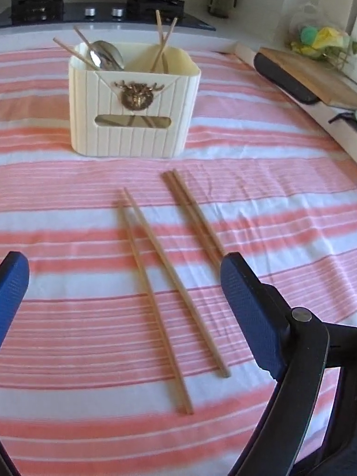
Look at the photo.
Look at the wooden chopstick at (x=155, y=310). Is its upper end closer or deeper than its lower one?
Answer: deeper
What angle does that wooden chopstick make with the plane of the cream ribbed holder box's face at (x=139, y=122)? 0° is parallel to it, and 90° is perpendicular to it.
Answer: 78 degrees
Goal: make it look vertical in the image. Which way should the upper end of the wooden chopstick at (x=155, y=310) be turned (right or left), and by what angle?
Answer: turn it right by 19 degrees
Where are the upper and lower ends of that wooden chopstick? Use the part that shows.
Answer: (x=120, y=203) and (x=192, y=414)
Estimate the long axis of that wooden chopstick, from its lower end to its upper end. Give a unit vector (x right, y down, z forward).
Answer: [-0.36, -0.80, 0.49]
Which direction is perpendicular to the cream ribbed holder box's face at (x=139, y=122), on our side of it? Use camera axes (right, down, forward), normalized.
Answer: [0.17, 0.82, -0.55]
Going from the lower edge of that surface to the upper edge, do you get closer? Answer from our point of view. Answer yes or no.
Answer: yes
